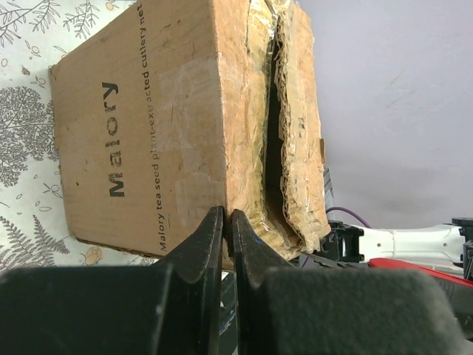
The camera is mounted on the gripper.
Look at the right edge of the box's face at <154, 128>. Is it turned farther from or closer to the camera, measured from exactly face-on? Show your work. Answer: Normal (right, down, forward): [-0.64, 0.12, -0.76]
Result: Closer
